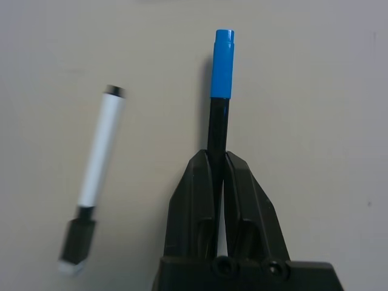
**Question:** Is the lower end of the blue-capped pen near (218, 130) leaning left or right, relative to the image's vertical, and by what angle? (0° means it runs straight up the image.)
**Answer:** 2 degrees left.

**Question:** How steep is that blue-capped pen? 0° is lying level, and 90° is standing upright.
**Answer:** 1 degree.

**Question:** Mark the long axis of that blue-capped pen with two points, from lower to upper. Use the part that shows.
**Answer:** (215, 226) and (222, 29)

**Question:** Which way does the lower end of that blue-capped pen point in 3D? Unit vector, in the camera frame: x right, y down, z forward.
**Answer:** [-0.03, 1.00, 0.02]

